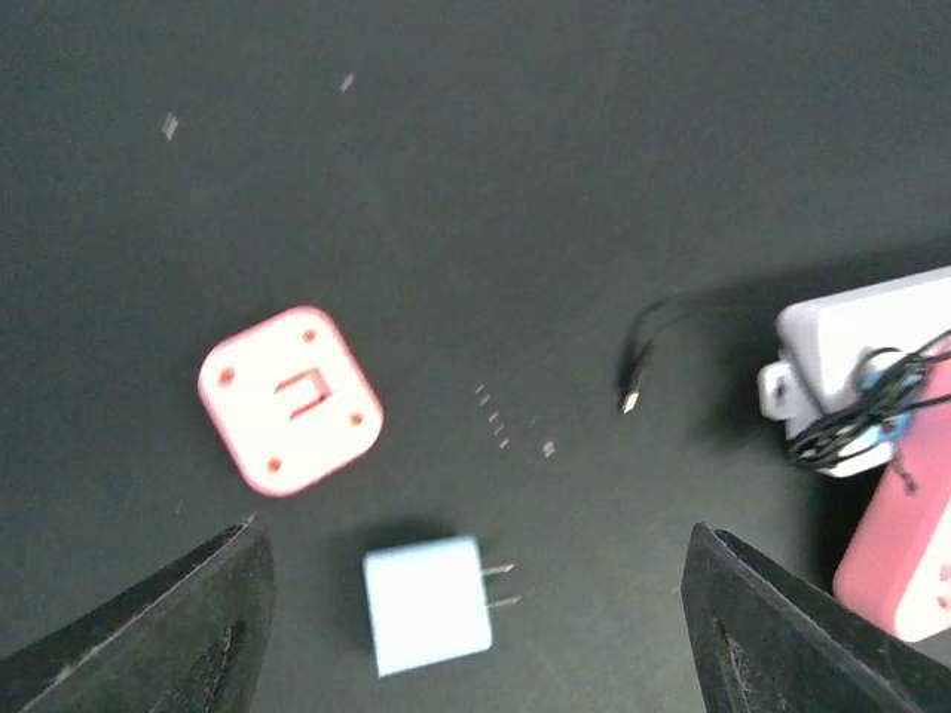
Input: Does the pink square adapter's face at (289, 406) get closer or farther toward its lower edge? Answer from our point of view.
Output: Closer.
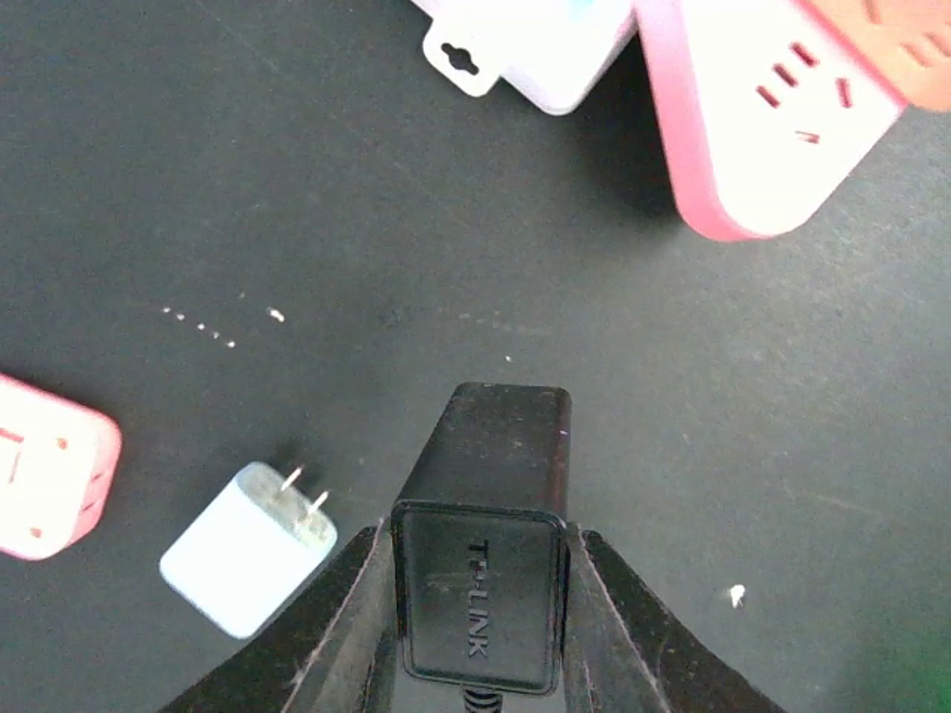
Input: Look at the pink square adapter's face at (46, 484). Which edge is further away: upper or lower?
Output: The lower edge.
